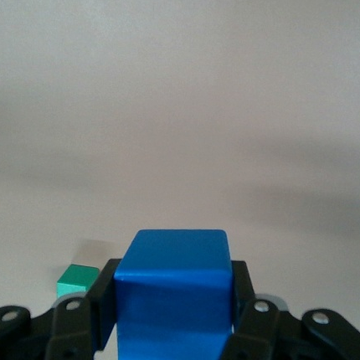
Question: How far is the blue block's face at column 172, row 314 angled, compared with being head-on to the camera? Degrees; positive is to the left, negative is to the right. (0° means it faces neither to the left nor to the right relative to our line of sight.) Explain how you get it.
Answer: Normal (right, down, forward): [-0.08, 0.13, -0.99]
Result: 6

